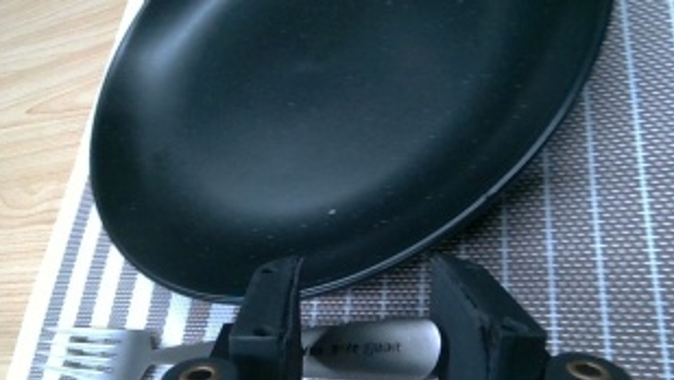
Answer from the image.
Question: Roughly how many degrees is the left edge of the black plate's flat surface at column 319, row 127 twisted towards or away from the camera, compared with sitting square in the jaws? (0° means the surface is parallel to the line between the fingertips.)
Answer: away by 25°

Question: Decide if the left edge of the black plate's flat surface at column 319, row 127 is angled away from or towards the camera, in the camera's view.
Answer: away

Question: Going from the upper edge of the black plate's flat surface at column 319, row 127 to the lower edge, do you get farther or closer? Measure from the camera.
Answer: closer

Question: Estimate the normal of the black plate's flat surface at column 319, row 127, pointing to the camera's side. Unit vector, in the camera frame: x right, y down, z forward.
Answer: (-0.40, -0.45, -0.80)

